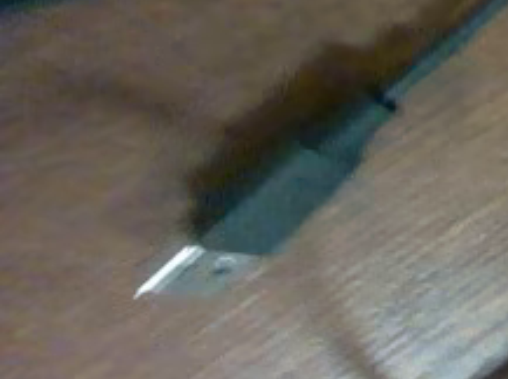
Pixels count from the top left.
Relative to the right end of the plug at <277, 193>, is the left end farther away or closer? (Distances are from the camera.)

Farther away

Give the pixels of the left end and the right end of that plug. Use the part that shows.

<152, 307> and <383, 96>

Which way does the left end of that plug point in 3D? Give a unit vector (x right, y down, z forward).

[-0.55, 0.60, 0.59]

